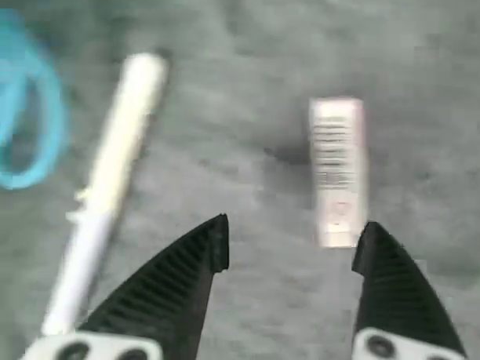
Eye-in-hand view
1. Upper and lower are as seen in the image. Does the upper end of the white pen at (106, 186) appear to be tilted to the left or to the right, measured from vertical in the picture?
Right.
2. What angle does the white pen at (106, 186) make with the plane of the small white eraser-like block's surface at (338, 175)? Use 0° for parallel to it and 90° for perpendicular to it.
2 degrees.
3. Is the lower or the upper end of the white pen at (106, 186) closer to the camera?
Upper.
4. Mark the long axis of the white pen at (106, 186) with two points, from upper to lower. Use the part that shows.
(151, 52) and (56, 336)
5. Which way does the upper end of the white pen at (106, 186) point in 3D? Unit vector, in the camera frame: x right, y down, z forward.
x=0.39, y=-0.86, z=-0.33
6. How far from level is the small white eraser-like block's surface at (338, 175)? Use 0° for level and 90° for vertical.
4 degrees.
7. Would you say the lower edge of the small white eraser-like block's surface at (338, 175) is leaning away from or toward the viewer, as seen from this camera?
Away.
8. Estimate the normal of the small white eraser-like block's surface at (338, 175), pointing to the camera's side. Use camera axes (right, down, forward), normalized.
x=-0.16, y=0.32, z=-0.93
